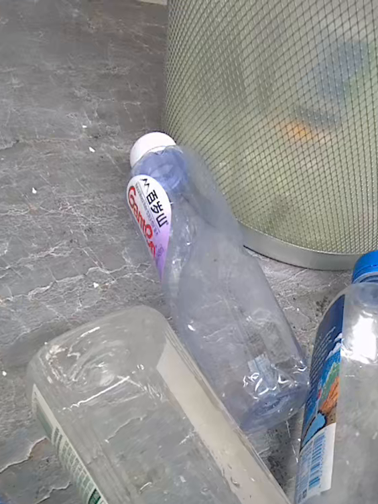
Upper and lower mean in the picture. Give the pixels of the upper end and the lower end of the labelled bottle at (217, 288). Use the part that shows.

(141, 137) and (283, 421)

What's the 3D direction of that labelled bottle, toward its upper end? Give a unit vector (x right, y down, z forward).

x=-0.37, y=-0.70, z=0.61

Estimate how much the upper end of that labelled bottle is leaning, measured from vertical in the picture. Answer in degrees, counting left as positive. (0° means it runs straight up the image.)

27

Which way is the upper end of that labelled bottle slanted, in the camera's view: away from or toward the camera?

Away from the camera.

